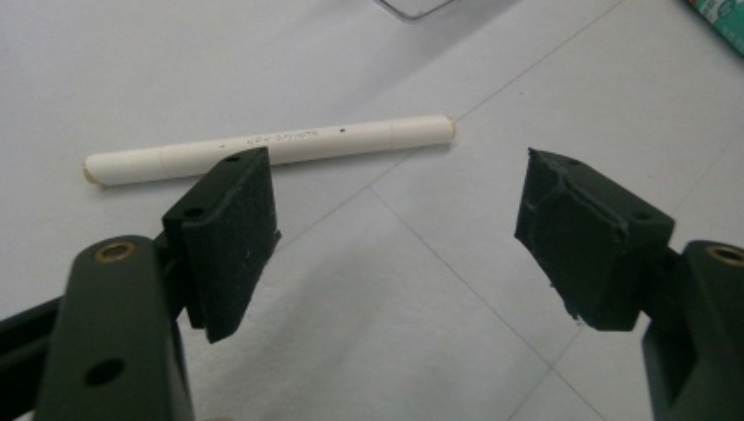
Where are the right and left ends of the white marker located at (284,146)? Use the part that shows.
(454,127) and (83,169)
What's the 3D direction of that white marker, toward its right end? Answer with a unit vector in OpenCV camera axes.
x=0.98, y=-0.14, z=0.13
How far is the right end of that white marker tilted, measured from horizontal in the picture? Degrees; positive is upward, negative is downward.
7
